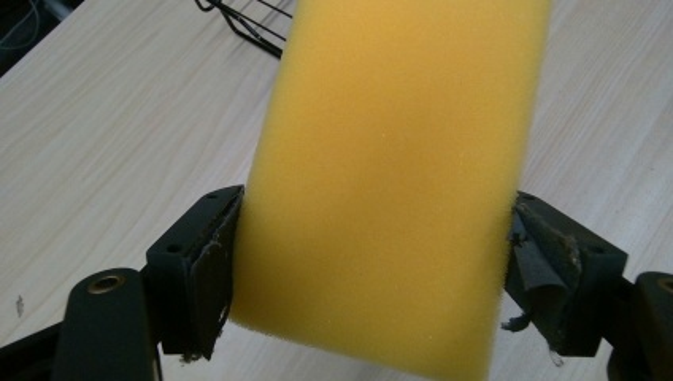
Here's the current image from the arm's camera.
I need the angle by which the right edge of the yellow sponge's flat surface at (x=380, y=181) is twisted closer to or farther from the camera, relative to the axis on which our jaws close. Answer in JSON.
{"direction": "closer", "degrees": 5}
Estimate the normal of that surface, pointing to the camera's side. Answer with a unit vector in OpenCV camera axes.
(-0.09, -0.06, -0.99)
